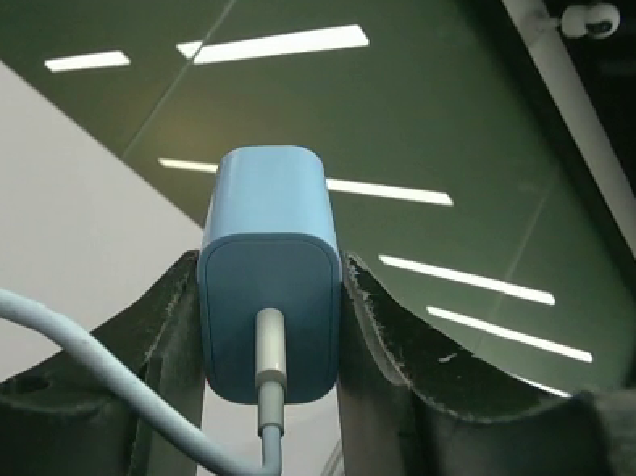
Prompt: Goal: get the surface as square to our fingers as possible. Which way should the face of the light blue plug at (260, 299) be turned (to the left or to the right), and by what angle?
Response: Turn it 2 degrees to the left

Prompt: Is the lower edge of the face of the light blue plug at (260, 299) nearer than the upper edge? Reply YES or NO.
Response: NO

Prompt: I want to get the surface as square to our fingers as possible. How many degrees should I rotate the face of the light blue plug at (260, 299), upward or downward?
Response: Turn it 32 degrees downward

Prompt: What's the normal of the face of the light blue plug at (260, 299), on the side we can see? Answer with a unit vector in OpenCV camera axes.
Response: (0.09, 0.38, -0.92)

